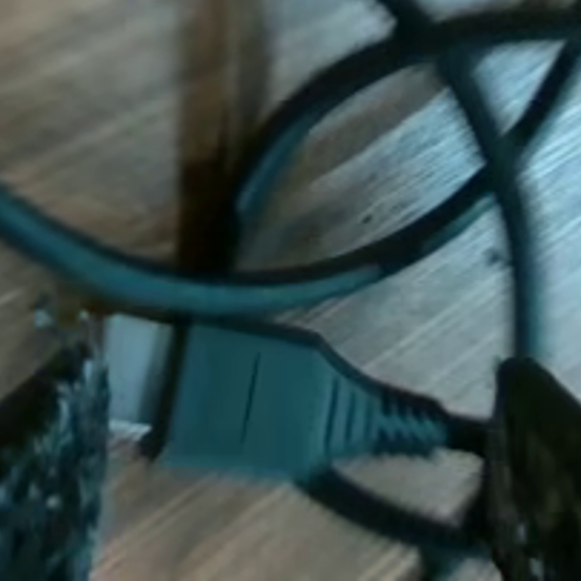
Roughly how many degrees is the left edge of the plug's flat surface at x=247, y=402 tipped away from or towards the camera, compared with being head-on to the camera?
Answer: Towards the camera by 15°.
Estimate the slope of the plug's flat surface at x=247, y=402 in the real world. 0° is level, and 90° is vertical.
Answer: 24°.
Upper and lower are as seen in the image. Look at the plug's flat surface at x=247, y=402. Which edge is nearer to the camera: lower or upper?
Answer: The upper edge.
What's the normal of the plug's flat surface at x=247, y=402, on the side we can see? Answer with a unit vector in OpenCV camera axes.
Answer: [0.28, 0.22, -0.93]
